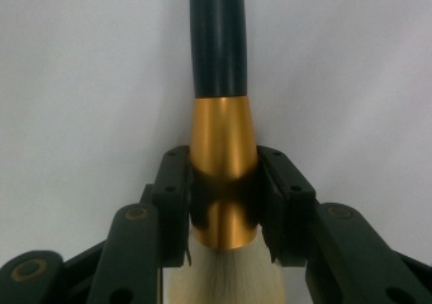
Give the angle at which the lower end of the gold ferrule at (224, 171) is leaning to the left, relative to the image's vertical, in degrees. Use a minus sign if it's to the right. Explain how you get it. Ends: lower (222, 249); upper (225, 96)
Result: 1
